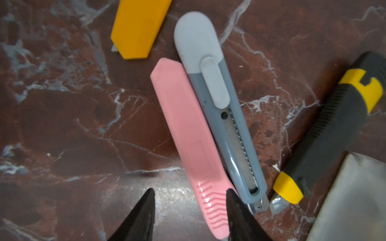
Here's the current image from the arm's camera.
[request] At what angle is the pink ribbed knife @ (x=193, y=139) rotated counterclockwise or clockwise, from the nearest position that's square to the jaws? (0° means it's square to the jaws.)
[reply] CCW by 20 deg.
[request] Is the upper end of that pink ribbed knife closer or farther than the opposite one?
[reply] Closer.
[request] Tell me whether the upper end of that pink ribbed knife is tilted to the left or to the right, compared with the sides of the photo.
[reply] Left.
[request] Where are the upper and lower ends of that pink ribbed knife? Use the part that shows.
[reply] (x=165, y=57) and (x=227, y=237)
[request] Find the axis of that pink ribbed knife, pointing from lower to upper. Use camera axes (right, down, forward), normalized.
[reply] [-0.33, -0.92, -0.19]
